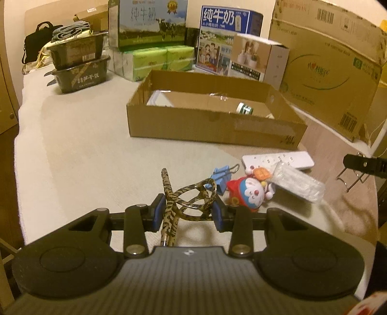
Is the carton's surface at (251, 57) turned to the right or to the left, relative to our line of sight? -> to the left
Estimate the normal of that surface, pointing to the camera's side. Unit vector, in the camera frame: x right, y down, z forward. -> (-0.78, 0.37, -0.51)
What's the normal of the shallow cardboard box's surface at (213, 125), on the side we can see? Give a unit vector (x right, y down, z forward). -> (0.01, 0.70, -0.72)
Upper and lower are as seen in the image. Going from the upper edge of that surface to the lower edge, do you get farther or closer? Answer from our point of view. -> farther
